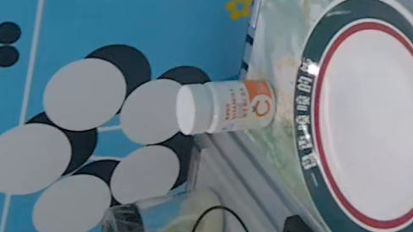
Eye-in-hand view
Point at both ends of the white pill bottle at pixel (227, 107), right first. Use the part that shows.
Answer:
(276, 101) and (175, 114)
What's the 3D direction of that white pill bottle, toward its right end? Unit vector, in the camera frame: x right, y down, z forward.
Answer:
x=0.93, y=-0.10, z=0.36
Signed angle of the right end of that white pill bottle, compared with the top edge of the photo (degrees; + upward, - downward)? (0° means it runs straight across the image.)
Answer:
7
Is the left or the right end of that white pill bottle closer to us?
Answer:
The left end.
